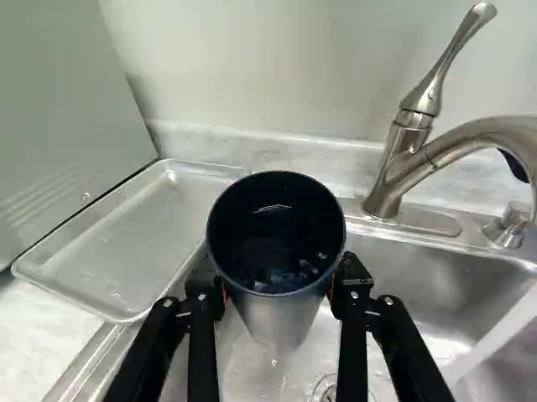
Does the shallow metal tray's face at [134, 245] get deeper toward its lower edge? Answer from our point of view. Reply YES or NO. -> NO
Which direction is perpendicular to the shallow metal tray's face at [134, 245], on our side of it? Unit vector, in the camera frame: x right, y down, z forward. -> (-0.05, -0.80, -0.60)
